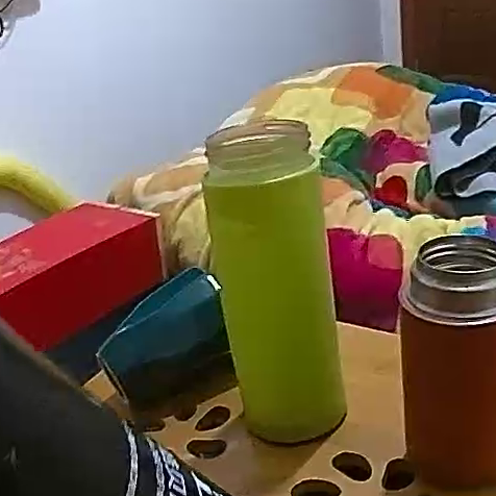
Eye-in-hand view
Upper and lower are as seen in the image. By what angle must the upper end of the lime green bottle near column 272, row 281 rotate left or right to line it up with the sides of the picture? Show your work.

Ends: upper column 250, row 122; lower column 301, row 441
Result: turn it right by 9°

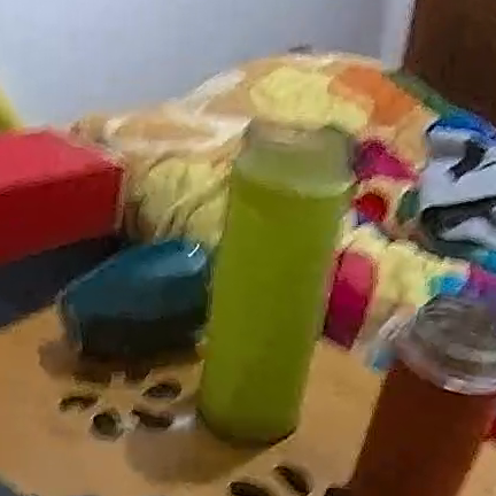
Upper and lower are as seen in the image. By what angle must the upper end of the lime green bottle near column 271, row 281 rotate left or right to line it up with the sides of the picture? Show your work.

Ends: upper column 303, row 121; lower column 238, row 442
Result: turn it left by 11°

